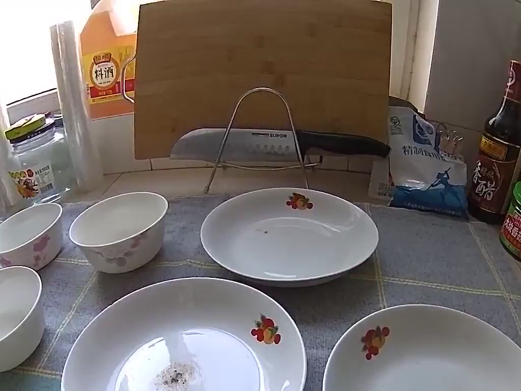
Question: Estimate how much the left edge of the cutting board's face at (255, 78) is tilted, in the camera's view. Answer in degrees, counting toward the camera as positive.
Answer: -4

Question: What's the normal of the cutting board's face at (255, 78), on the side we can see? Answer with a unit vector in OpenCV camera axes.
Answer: (-0.06, 0.13, -0.99)

